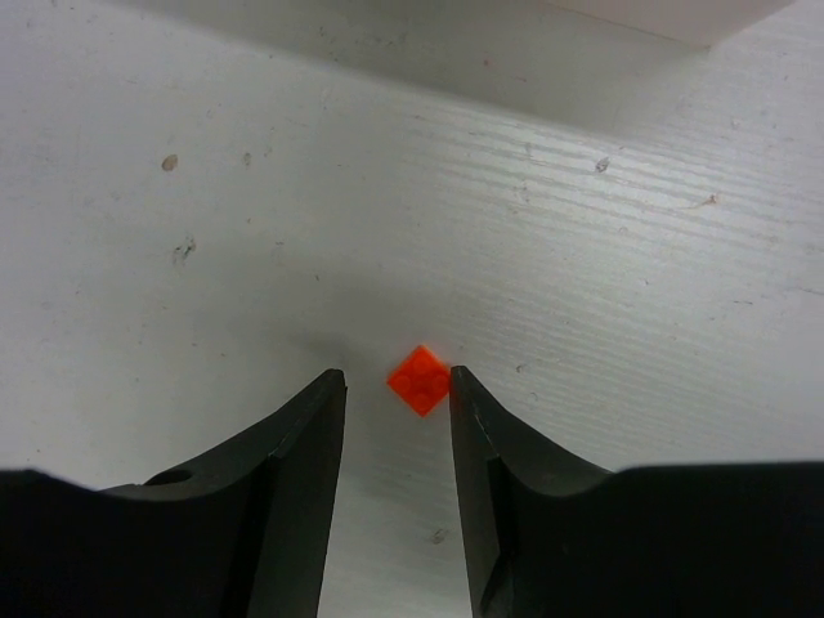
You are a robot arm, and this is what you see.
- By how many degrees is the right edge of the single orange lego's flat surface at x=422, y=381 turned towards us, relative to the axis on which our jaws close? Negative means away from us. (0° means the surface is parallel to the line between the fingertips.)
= -1
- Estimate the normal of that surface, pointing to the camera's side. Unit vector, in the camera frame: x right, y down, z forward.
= (0.00, 0.01, -1.00)
